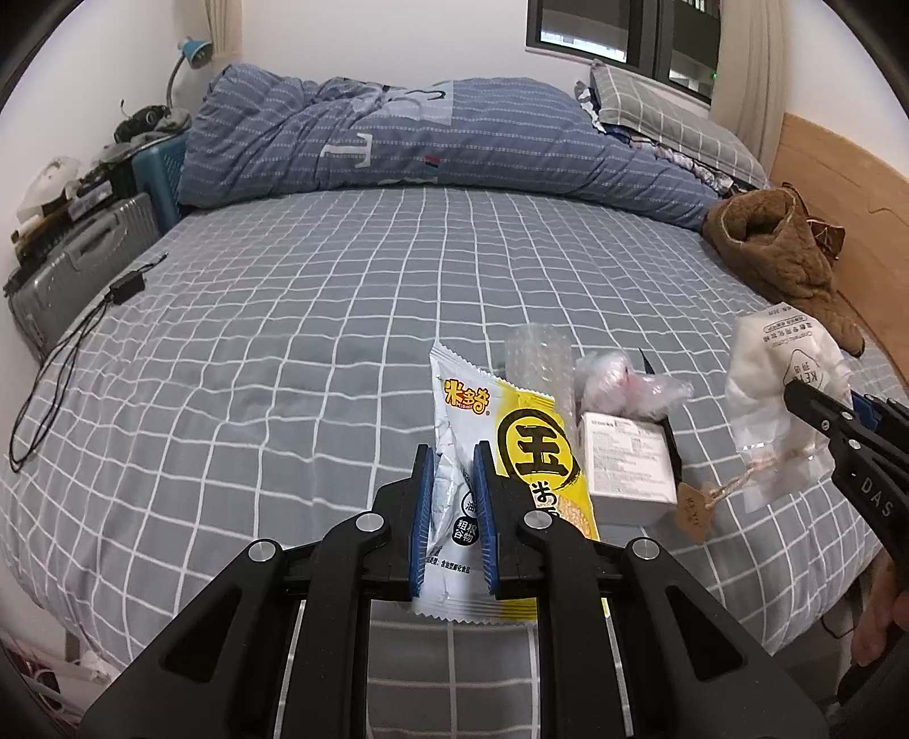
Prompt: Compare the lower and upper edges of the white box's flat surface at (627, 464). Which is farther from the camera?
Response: Upper.

